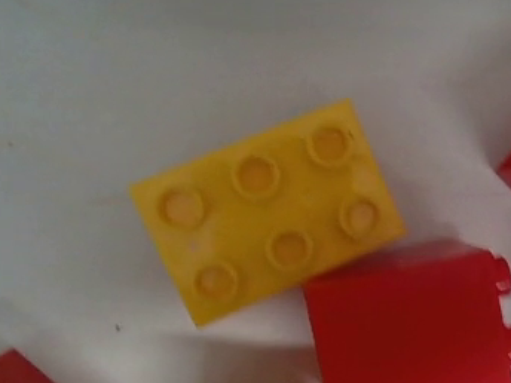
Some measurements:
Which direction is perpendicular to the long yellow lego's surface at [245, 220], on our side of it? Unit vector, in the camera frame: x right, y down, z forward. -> x=-0.05, y=-0.01, z=-1.00
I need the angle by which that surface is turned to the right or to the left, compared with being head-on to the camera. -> 4° to the left
